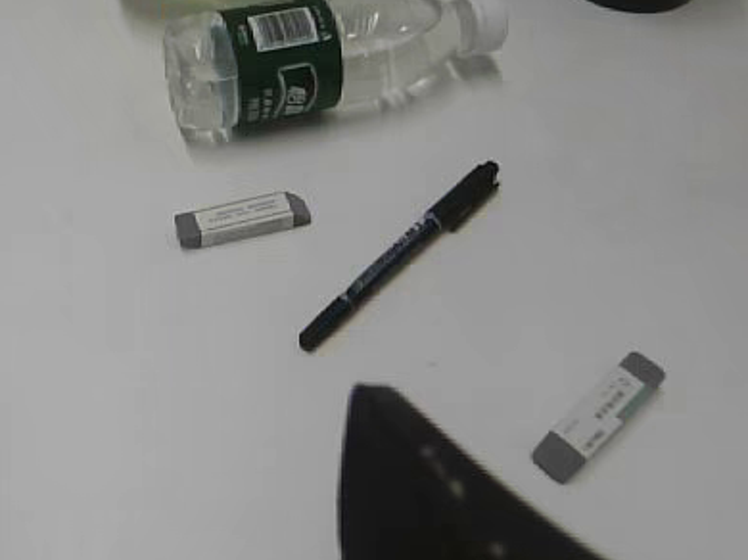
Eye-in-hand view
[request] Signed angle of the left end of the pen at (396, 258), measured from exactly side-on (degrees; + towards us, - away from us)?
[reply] 33
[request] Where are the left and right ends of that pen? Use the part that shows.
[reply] (298, 344) and (499, 167)
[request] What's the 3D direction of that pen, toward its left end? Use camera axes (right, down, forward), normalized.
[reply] x=-0.63, y=0.58, z=-0.51
